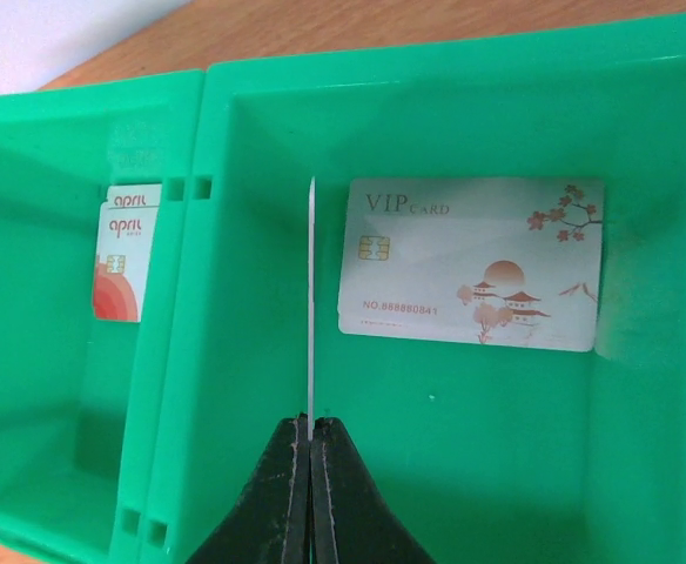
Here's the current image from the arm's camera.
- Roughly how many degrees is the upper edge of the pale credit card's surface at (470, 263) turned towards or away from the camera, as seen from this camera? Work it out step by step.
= Normal (right, down, forward): x=-0.29, y=-0.04, z=-0.96
Result: away by 5°
